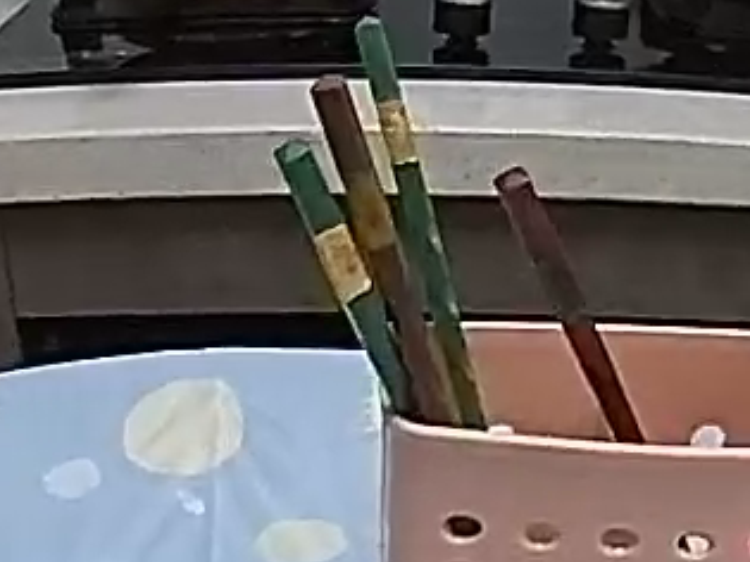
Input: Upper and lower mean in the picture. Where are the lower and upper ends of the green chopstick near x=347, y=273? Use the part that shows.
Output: x=406, y=408 and x=288, y=139
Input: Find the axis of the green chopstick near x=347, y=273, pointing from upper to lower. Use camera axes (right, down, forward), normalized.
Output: [0.32, 0.76, 0.56]
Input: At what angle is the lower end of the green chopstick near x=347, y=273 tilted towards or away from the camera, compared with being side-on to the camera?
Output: away by 34 deg
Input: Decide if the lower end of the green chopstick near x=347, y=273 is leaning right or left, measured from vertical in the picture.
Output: right
